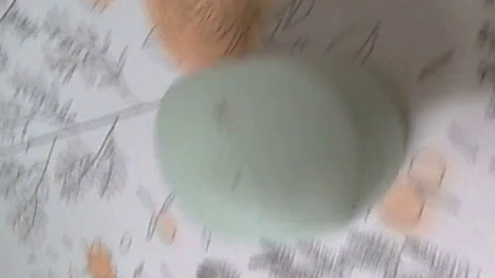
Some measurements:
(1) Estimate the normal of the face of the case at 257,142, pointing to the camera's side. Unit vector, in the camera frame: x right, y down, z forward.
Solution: x=-0.66, y=0.16, z=-0.73
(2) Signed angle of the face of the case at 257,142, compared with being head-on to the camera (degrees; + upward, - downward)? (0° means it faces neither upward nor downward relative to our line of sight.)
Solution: -12
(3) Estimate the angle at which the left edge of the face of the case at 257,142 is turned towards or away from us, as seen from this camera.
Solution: 41° away from us
